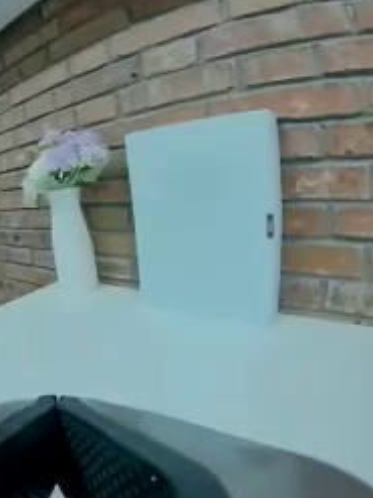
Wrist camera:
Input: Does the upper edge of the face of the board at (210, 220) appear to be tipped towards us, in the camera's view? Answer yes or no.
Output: Yes
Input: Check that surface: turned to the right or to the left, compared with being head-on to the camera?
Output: Left
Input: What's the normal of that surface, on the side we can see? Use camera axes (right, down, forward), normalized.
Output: (-0.39, 0.26, -0.88)
